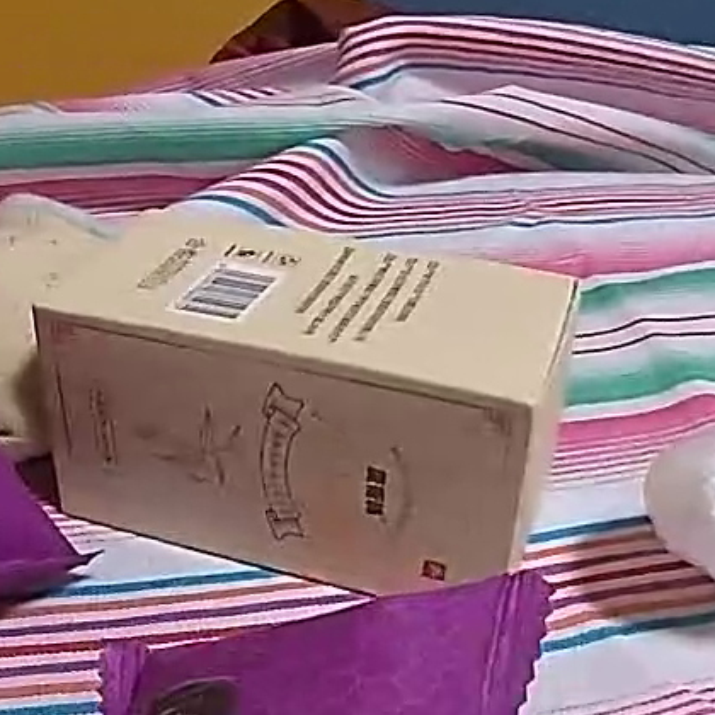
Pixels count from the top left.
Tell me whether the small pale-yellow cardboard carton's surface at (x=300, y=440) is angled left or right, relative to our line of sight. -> left
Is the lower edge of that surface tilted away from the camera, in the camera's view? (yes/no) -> yes
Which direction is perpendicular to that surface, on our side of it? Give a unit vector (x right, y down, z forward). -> (-0.30, 0.45, -0.84)
